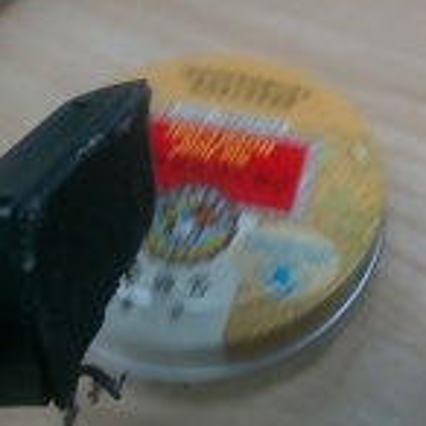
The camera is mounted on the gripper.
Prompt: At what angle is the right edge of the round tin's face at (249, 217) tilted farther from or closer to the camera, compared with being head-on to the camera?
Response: Closer to the camera by 2°

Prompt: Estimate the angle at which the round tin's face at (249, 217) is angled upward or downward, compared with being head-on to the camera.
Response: Upward by 35°

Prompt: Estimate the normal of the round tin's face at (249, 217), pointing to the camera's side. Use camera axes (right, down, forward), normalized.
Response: (-0.07, -0.58, -0.81)

